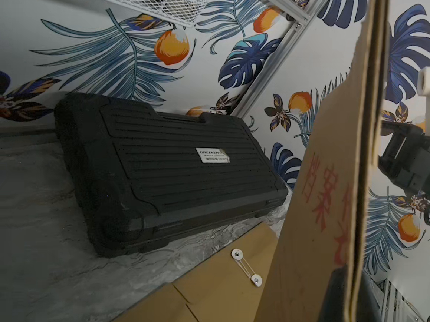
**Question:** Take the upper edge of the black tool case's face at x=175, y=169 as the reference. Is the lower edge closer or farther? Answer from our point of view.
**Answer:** closer

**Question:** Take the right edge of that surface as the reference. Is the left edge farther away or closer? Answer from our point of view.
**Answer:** closer

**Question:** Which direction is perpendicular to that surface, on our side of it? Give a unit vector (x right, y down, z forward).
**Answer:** x=0.45, y=-0.66, z=-0.60

